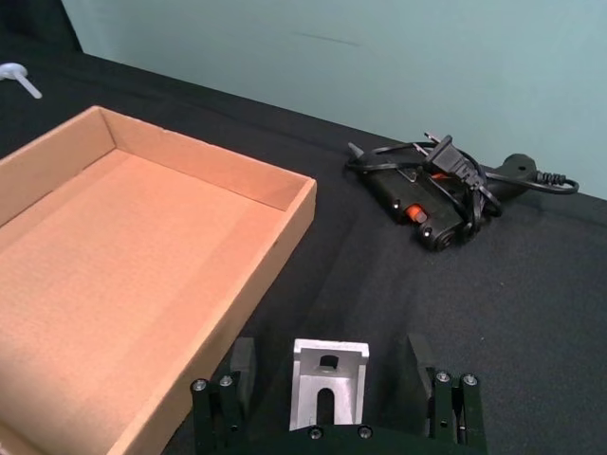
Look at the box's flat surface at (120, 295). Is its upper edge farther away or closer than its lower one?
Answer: farther away
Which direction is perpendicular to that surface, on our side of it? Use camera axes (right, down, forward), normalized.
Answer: (0.05, -0.67, -0.74)
